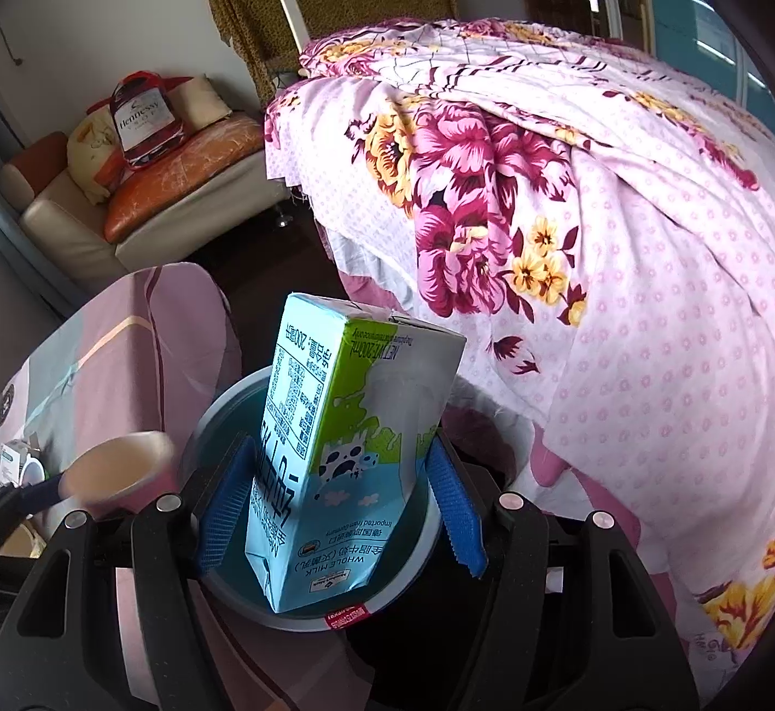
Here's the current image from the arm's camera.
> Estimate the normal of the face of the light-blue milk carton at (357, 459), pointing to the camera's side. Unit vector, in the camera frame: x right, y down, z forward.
(0.51, 0.27, -0.82)
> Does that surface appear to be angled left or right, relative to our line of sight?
Right.
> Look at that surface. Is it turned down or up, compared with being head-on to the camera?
Down.
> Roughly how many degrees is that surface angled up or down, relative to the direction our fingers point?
Down by 2°.
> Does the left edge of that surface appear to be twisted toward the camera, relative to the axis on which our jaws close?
Yep.
